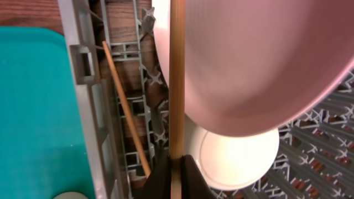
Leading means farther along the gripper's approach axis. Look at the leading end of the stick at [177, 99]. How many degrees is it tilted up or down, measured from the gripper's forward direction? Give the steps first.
Ends: upper [177, 0]; lower [177, 198]
Axis, lower to upper (right, down, forward): (0.00, -0.99, -0.15)
Fingers: (0.00, -0.42, 0.91)
Result: 74° up
